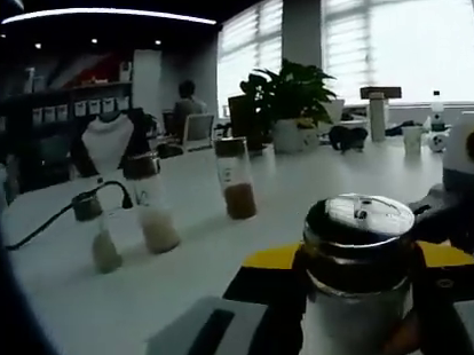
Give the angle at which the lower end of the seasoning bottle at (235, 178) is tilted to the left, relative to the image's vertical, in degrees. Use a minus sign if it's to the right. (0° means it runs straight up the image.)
-9
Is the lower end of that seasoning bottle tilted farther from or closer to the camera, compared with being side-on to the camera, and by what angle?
14° farther from the camera.
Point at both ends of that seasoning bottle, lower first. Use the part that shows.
(243, 218) and (230, 137)
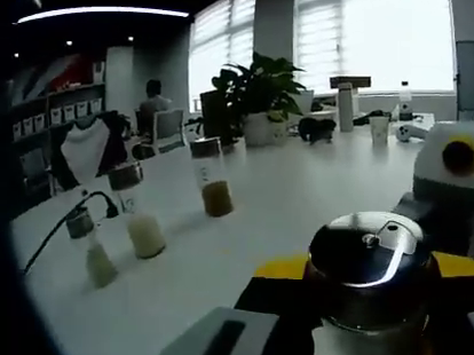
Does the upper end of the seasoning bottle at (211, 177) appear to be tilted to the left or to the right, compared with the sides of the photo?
To the left.
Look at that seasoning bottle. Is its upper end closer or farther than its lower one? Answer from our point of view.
Closer.
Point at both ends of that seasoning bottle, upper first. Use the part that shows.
(202, 138) and (222, 215)
